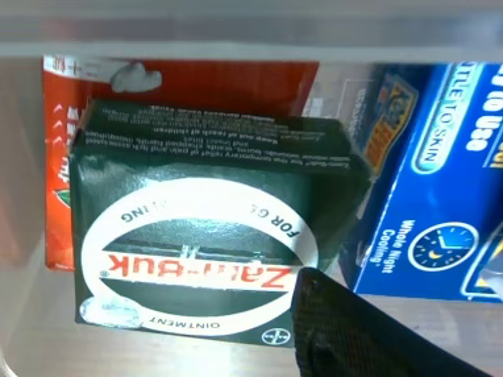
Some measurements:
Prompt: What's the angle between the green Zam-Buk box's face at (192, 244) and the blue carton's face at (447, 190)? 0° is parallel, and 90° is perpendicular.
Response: 4°

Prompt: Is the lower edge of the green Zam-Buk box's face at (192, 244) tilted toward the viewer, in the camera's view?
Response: nope

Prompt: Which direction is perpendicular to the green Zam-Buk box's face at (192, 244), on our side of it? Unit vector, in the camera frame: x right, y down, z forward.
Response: [0.17, 0.53, -0.83]

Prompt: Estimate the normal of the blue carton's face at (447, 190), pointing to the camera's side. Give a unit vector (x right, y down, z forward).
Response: [0.12, 0.58, -0.81]

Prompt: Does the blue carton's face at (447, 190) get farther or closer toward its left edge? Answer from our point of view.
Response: closer

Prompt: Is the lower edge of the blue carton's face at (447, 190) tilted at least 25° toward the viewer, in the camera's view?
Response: nope

